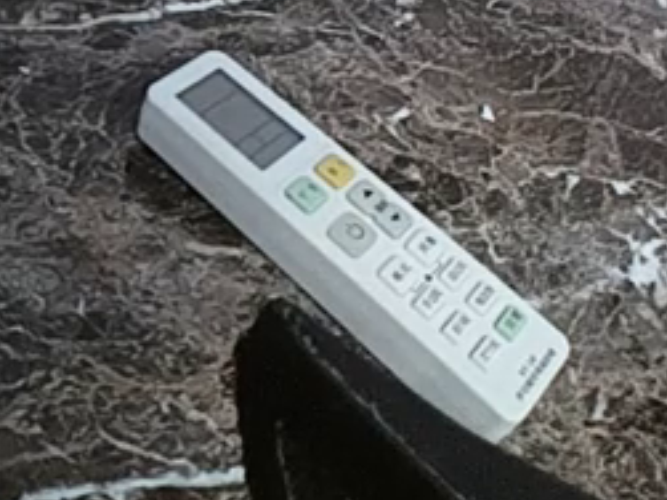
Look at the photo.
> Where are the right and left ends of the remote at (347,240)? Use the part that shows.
(530,411) and (162,73)
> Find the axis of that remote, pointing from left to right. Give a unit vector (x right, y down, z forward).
[0.73, 0.66, -0.19]
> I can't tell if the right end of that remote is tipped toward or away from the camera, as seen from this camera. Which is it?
toward
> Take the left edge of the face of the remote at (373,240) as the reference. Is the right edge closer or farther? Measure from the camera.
farther
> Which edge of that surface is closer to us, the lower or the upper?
lower
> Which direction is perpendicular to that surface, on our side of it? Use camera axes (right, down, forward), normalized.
[0.31, -0.55, -0.78]
